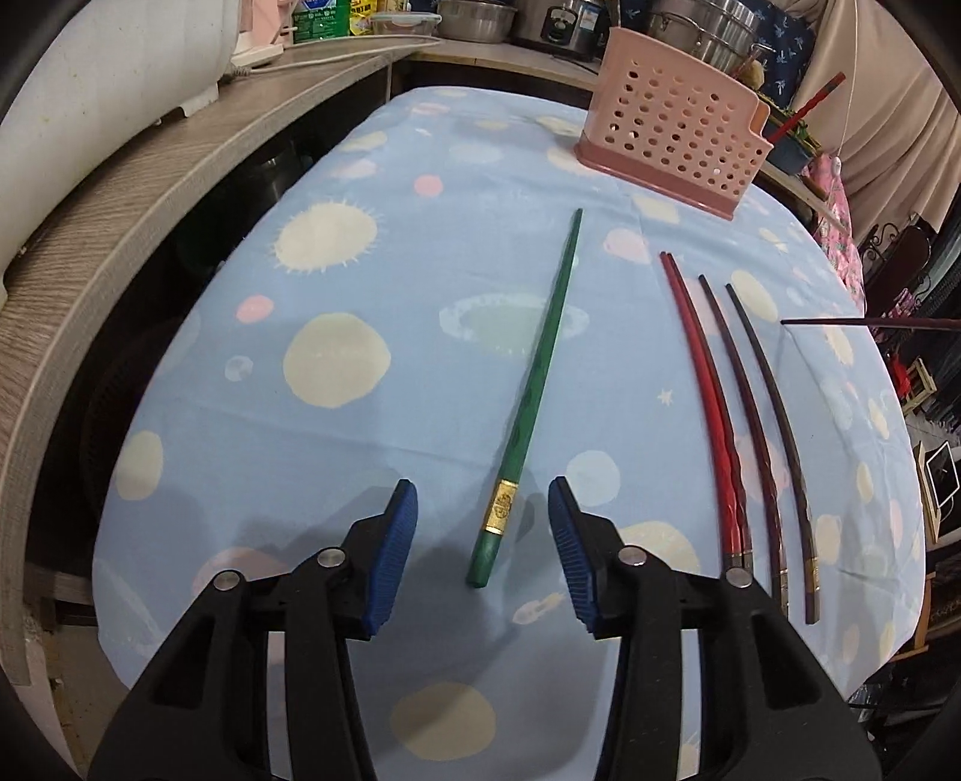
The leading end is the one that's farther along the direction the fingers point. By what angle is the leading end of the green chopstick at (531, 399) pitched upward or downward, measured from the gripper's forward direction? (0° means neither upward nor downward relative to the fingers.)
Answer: up by 43°
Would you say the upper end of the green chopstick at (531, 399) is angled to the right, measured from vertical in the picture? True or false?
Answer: true
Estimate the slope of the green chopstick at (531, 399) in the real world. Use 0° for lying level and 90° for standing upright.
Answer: 0°
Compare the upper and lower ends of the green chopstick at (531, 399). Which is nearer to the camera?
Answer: lower
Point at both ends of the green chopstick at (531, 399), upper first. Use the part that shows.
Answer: (579, 208) and (473, 587)
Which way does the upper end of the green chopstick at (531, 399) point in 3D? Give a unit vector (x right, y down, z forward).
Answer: x=0.30, y=-0.81, z=0.51
